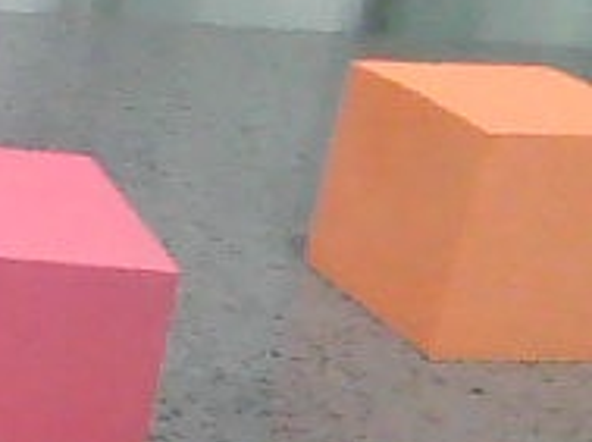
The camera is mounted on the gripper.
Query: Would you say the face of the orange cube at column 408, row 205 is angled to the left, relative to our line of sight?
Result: Yes
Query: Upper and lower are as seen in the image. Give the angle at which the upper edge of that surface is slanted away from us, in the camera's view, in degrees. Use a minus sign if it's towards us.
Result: 0
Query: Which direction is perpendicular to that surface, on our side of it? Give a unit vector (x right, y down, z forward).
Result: (-0.83, 0.00, -0.56)
